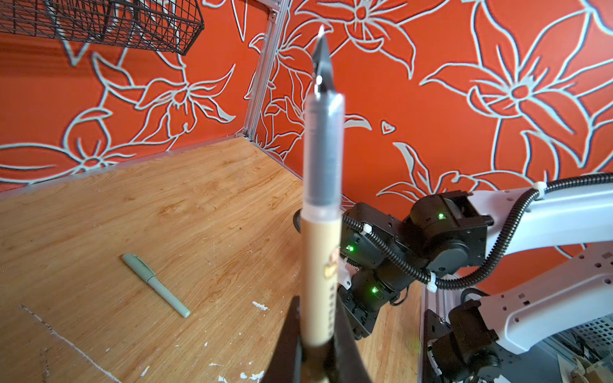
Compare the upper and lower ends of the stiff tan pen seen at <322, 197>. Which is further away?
The lower end.
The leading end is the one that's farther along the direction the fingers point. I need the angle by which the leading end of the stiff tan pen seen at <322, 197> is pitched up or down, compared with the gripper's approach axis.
Up by 75 degrees.
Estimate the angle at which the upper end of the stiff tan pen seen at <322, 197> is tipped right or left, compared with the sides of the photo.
Right by 1 degree.
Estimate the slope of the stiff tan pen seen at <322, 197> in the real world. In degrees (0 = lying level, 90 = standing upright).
59 degrees.
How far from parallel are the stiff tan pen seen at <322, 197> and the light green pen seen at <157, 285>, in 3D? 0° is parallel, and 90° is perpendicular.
60 degrees.
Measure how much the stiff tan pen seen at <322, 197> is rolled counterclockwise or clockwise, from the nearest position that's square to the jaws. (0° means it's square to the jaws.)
Clockwise by 1 degree.
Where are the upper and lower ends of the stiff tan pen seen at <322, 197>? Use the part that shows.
<326, 26> and <317, 382>
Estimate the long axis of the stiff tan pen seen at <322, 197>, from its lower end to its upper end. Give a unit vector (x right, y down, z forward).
[0.01, -0.97, -0.23]
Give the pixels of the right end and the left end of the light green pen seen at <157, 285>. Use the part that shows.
<188, 316> and <125, 253>
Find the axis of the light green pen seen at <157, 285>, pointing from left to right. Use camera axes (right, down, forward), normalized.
[0.81, 0.56, -0.18]
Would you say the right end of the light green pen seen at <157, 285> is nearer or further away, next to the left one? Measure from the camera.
Nearer.
